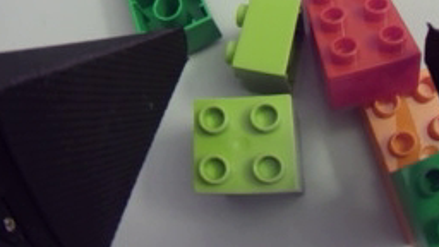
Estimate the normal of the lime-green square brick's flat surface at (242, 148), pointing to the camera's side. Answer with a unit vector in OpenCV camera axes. [-0.23, -0.17, -0.96]
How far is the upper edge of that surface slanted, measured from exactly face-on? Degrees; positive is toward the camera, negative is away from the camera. -6
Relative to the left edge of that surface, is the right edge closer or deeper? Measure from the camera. closer
